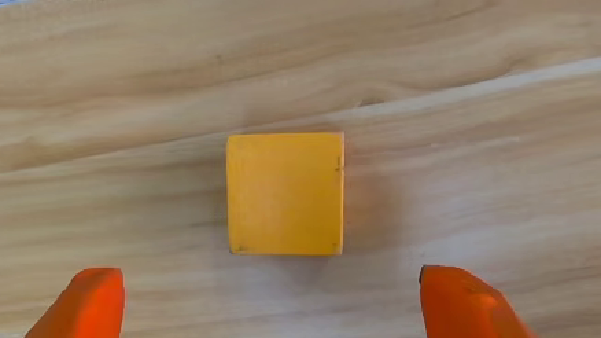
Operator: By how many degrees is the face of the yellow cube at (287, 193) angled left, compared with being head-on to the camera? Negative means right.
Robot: 4
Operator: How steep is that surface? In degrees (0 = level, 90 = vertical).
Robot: 0 degrees
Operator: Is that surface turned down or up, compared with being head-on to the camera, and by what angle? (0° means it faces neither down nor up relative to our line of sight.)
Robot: 6 degrees down
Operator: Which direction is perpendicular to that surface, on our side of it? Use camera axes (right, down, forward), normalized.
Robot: x=-0.05, y=0.07, z=-1.00
